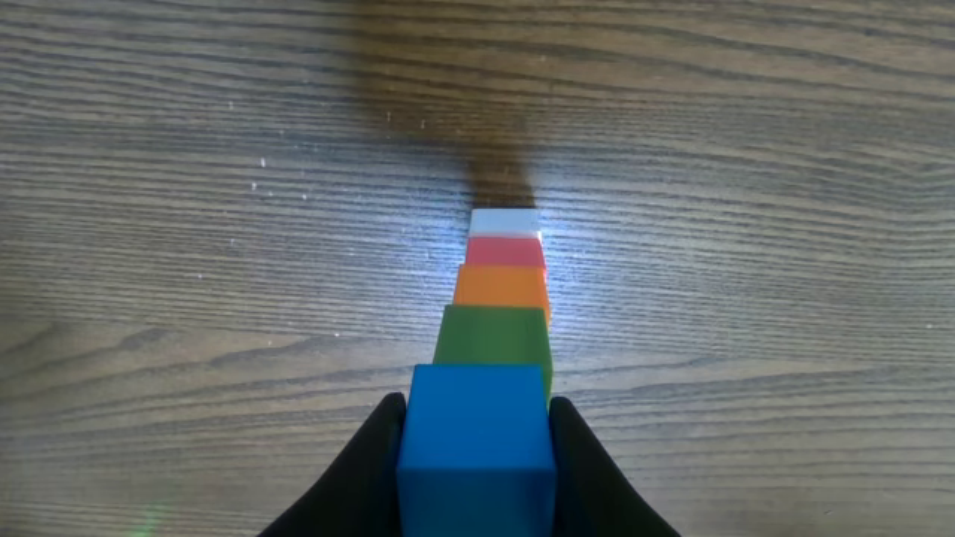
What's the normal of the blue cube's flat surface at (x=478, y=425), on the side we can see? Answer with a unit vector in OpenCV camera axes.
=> x=0.01, y=-0.85, z=-0.53
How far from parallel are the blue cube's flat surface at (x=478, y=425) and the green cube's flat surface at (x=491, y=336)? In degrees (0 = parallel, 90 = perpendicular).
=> 4 degrees.
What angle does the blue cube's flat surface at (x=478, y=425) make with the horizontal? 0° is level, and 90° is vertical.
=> 82 degrees.
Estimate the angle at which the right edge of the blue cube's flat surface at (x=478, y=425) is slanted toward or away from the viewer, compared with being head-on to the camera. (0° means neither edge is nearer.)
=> 0 degrees.
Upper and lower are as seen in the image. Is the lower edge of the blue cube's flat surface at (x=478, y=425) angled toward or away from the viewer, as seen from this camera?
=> Toward the viewer.
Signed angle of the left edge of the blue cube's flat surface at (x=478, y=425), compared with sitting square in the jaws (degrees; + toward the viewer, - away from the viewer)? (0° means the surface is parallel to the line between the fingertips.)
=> -1
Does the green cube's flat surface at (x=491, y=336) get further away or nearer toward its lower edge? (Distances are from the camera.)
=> Nearer.
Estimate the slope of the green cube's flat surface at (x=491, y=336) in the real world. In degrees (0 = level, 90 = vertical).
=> 78 degrees.
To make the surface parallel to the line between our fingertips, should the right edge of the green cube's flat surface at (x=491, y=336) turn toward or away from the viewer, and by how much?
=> Turn it 3 degrees away from the viewer.
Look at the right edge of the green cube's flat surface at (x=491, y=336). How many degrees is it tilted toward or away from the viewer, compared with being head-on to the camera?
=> 1 degree toward the viewer.
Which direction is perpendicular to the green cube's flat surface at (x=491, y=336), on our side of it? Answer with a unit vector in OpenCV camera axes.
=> x=-0.03, y=-0.81, z=-0.58
